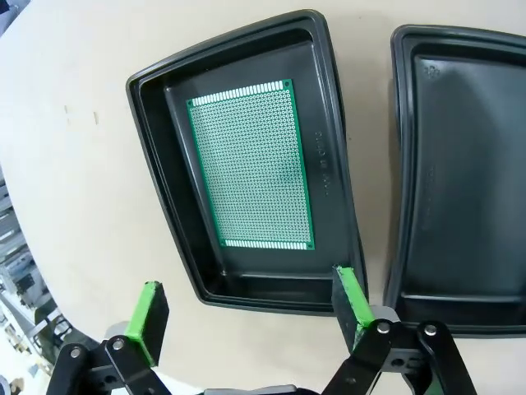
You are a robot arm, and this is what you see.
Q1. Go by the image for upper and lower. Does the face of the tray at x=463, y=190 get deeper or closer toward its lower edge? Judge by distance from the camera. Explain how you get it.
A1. Normal (right, down, forward): x=-0.37, y=0.37, z=-0.86
Result: Deeper

